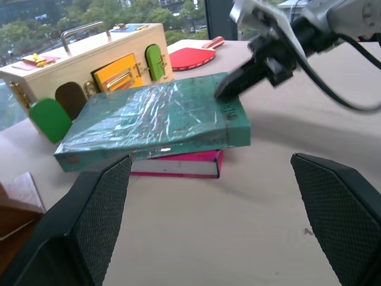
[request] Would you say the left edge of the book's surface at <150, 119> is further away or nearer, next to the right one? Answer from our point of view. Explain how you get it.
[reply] Normal (right, down, forward): (-0.15, -0.77, -0.62)
Result: Further away
